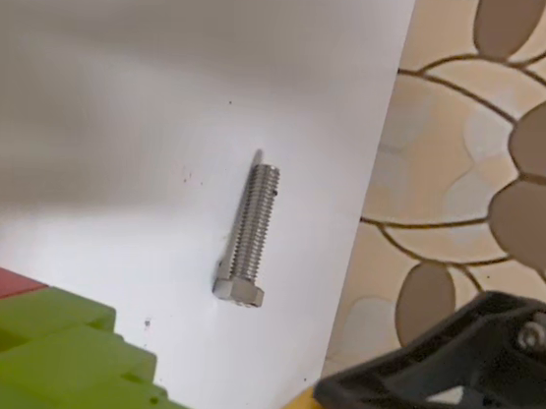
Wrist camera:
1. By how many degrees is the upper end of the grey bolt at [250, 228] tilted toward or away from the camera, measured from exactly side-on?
11° away
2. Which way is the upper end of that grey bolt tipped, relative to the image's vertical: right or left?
Right
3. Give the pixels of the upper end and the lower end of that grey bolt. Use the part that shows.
[269, 154] and [231, 301]
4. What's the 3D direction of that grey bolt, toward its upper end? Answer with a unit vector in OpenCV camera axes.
[0.25, -0.94, 0.23]
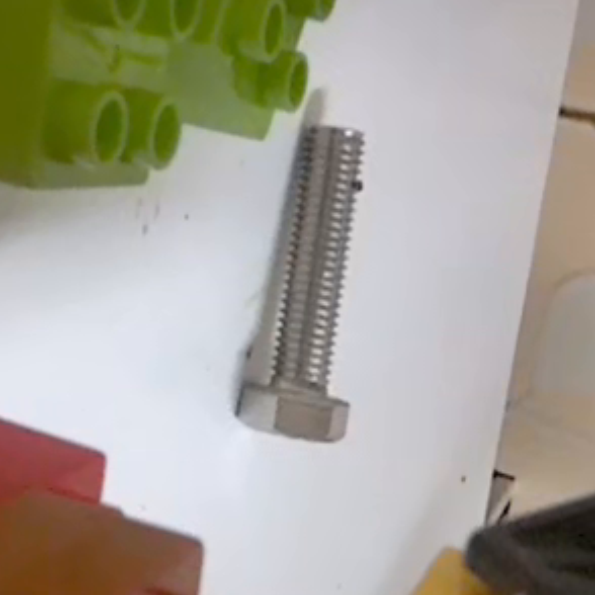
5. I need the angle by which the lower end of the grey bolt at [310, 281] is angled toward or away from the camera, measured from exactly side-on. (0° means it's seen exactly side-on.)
2° toward
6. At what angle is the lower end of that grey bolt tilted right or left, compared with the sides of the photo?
9° left
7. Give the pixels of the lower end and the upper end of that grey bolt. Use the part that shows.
[286, 437] and [334, 123]
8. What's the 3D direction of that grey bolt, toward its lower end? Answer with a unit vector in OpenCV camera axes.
[-0.16, 0.99, -0.03]
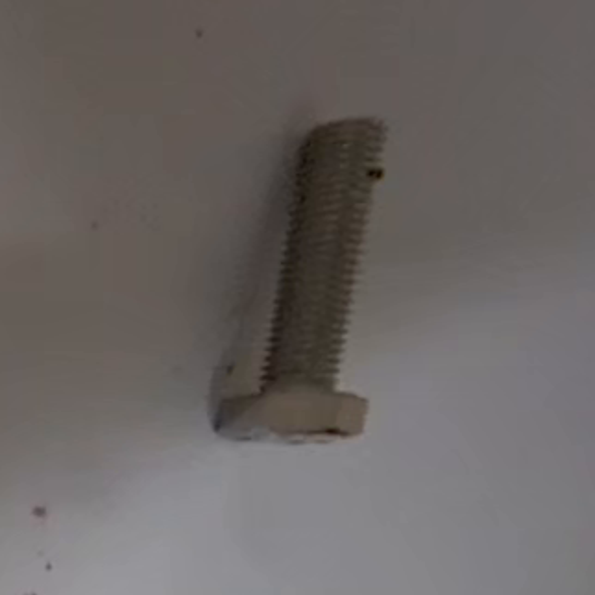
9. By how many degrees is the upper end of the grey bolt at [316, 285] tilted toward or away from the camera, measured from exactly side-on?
11° away
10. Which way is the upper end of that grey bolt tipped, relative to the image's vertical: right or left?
Right
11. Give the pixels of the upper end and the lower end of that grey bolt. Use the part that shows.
[348, 119] and [287, 440]
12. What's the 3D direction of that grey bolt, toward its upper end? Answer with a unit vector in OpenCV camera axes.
[0.05, -0.98, 0.18]
